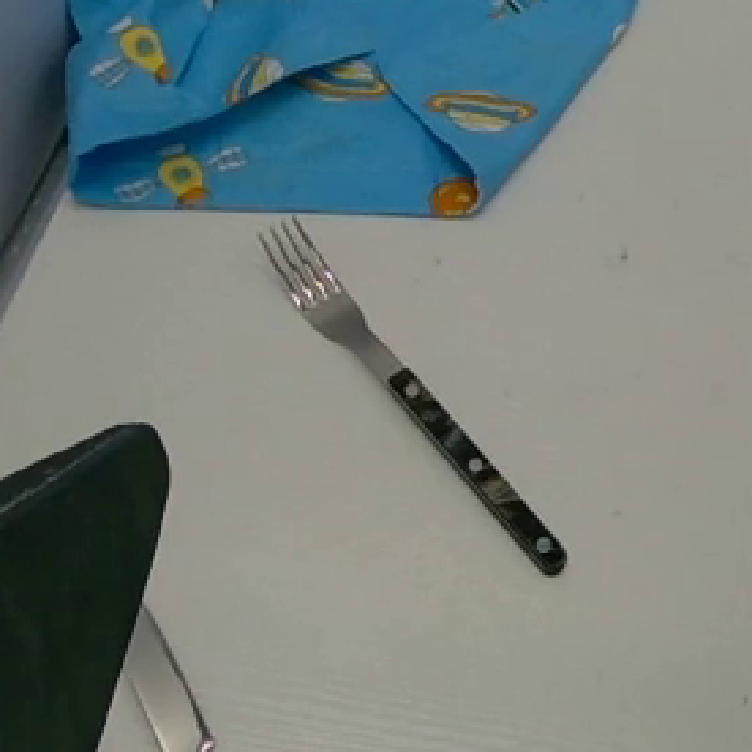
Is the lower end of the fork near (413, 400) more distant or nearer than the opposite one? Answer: nearer
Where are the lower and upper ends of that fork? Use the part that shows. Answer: (562, 568) and (264, 231)
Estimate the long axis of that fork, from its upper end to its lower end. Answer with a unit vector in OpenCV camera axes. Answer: (0.58, 0.66, -0.47)
